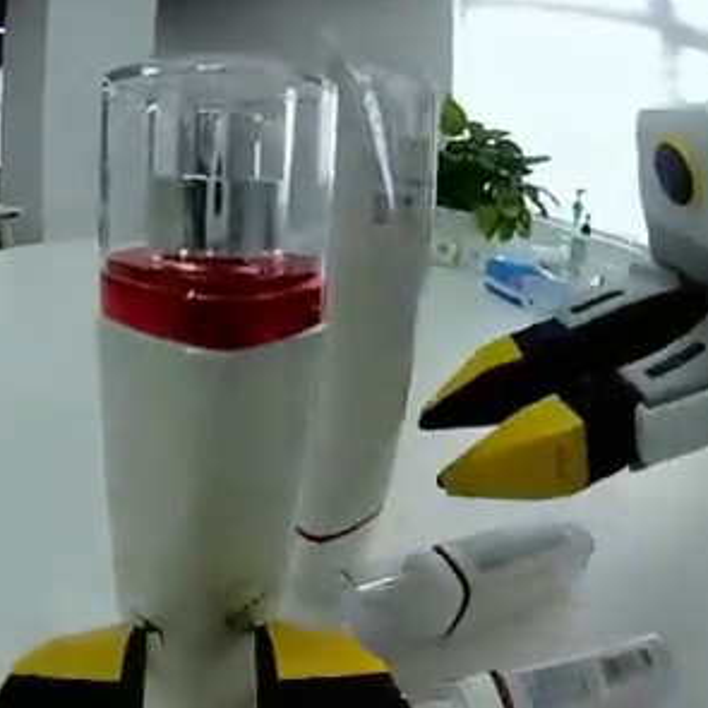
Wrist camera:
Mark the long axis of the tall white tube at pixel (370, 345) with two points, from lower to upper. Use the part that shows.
(311, 619) and (393, 67)
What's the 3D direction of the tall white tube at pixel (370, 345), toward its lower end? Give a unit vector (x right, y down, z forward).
[-0.15, 0.95, 0.27]
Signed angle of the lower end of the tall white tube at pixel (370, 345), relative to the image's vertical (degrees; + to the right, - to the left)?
-8
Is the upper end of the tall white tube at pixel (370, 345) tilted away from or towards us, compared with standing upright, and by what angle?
away by 3°
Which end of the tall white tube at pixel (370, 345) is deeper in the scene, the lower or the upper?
lower
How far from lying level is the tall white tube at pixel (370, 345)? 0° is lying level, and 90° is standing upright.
87°
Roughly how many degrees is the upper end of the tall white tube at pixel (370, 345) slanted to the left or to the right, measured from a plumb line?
left by 1°
